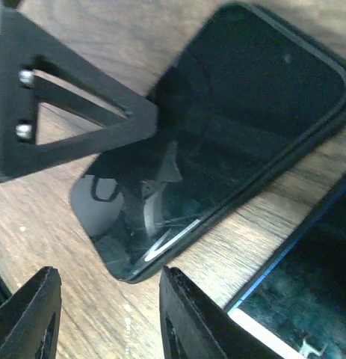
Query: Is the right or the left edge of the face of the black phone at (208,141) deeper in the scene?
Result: The left edge.
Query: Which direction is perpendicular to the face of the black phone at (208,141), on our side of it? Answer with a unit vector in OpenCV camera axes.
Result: [-0.50, -0.03, -0.86]
